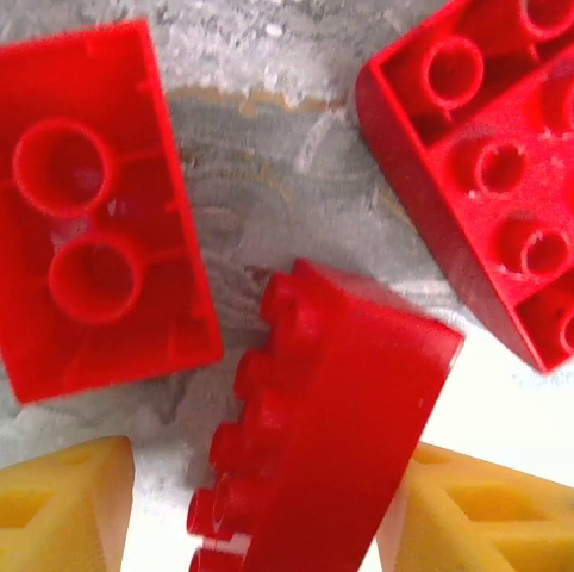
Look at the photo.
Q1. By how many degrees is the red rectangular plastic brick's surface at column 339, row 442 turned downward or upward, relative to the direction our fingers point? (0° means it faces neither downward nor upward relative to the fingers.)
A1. Upward by 10 degrees

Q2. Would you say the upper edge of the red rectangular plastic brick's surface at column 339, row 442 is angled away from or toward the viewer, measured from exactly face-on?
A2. Toward the viewer

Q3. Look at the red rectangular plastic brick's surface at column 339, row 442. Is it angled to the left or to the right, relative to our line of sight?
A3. To the right

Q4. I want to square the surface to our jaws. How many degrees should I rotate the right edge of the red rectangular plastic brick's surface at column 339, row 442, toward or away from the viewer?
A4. Turn it toward the viewer by 3 degrees

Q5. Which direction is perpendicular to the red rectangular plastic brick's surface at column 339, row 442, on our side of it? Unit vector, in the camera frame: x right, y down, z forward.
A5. x=0.14, y=0.26, z=-0.95

